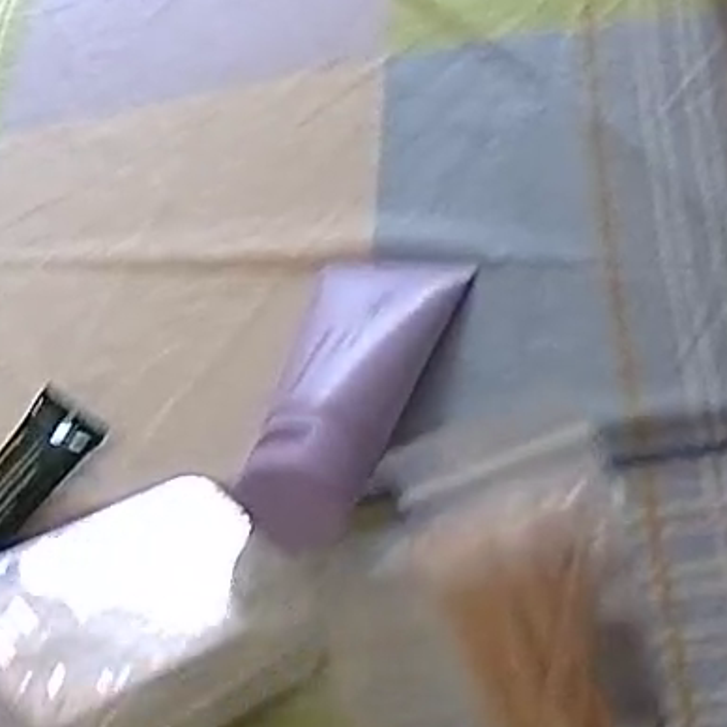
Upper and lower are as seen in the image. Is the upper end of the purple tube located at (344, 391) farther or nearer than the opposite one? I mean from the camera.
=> Farther
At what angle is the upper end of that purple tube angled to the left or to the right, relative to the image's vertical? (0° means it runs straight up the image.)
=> To the right by 25 deg
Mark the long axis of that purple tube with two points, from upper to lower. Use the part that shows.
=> (416, 239) and (276, 545)
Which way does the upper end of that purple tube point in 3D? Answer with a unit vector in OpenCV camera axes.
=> x=0.25, y=-0.55, z=0.80
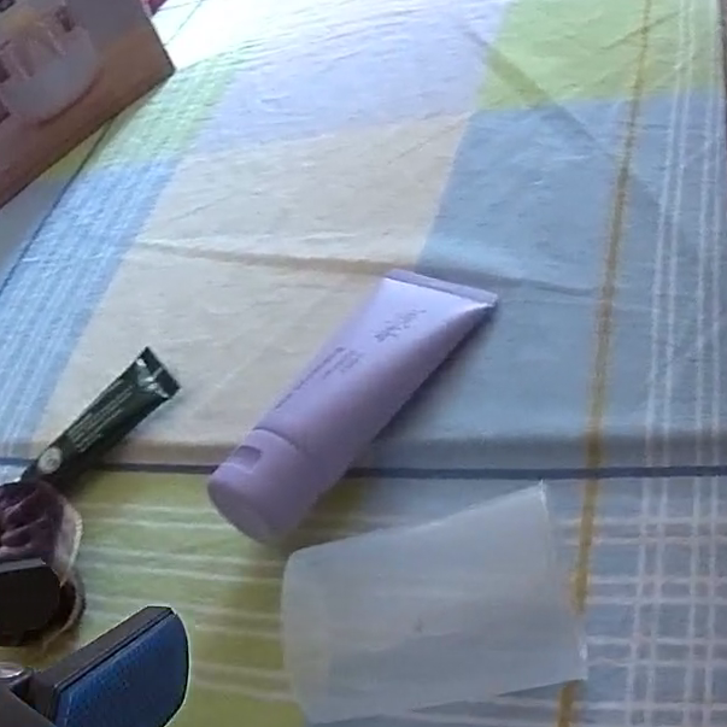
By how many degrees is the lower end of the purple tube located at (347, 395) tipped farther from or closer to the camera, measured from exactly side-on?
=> Closer to the camera by 33 deg
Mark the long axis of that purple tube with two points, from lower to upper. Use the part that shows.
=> (234, 527) and (462, 265)
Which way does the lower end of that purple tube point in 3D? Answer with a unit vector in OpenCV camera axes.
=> x=-0.55, y=0.62, z=-0.56
